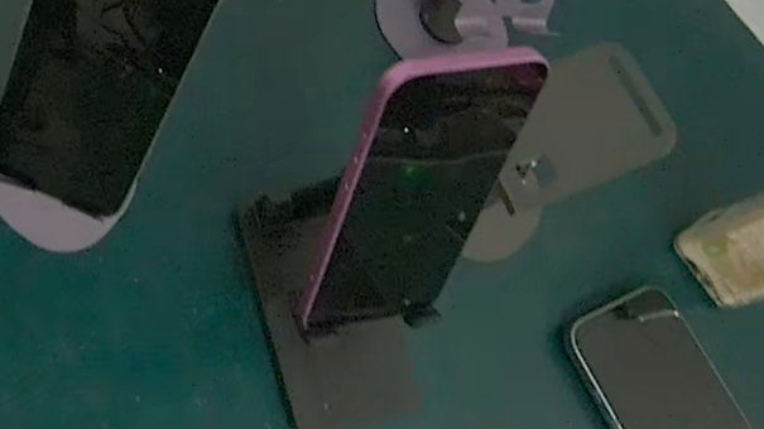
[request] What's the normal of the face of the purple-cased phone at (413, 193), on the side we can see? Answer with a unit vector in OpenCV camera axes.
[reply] x=0.45, y=0.71, z=-0.54
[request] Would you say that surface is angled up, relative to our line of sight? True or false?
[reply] False.
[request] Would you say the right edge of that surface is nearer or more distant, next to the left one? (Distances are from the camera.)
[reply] More distant.
